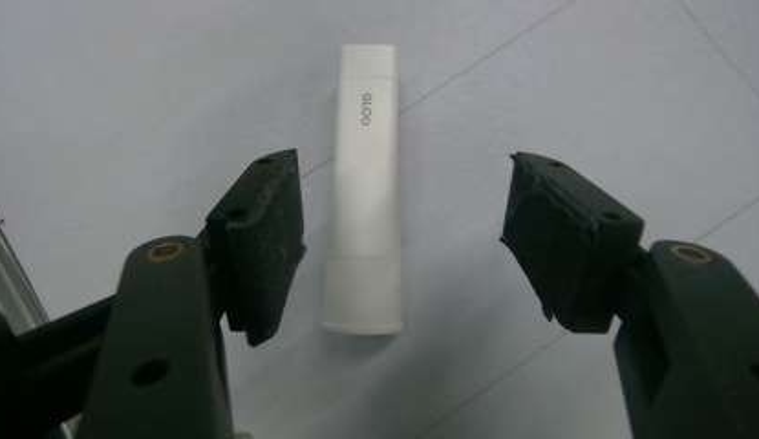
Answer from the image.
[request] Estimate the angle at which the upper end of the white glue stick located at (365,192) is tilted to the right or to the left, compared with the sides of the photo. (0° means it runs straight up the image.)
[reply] 0 degrees.
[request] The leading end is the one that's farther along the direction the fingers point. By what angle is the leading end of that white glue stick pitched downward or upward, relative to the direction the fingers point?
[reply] Upward by 73 degrees.
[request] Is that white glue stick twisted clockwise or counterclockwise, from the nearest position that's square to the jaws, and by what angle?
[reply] 0 degrees.
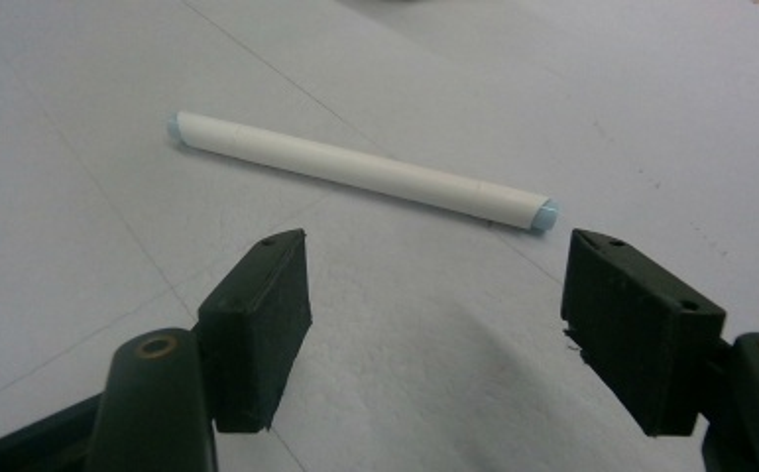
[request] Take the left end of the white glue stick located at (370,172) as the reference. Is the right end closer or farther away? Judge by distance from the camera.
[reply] Closer.
